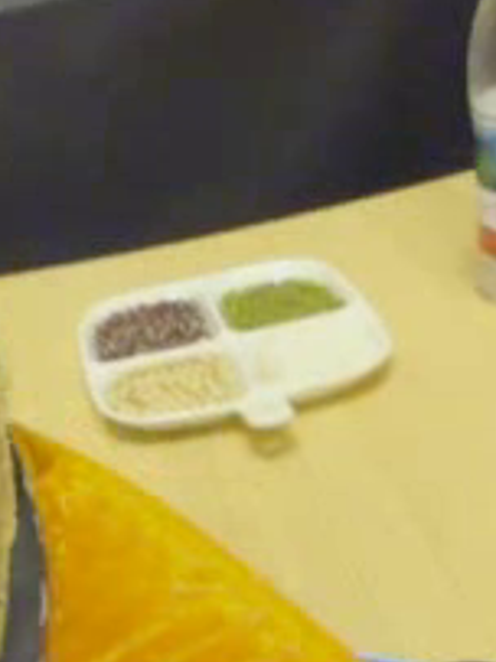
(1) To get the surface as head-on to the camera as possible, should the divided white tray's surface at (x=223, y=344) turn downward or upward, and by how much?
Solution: Turn it down by 56 degrees.
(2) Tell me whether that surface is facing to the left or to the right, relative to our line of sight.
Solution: Left.
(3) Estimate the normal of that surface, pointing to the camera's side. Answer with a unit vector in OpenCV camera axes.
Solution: [-0.15, -0.83, -0.54]
